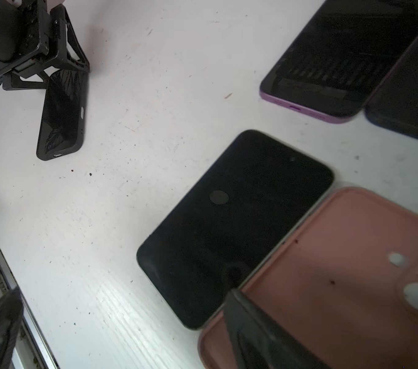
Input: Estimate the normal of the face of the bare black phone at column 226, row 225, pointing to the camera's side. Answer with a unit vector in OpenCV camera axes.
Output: (-0.08, -0.34, -0.94)
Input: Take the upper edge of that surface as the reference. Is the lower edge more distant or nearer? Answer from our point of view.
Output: Nearer
